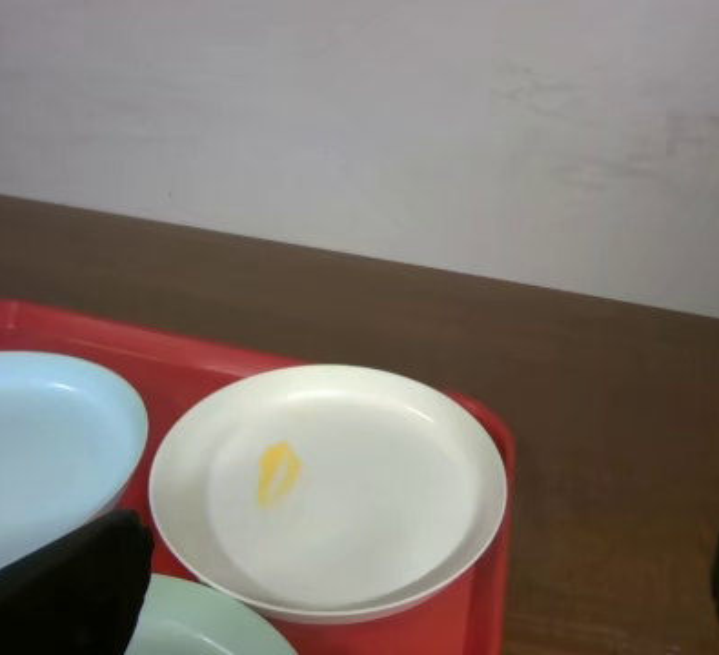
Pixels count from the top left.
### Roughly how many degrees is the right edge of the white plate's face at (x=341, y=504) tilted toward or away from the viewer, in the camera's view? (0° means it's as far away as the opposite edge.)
4° away

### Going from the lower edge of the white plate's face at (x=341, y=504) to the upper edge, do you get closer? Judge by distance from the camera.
Nope

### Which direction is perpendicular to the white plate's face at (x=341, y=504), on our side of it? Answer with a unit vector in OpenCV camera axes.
[0.08, -0.85, -0.52]

